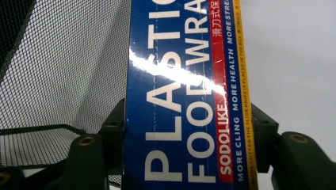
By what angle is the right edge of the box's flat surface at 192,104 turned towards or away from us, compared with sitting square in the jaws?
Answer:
5° towards
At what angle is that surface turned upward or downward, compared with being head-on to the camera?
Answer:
7° up
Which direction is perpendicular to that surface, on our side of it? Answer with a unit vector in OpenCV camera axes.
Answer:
x=-0.08, y=-0.17, z=-0.98
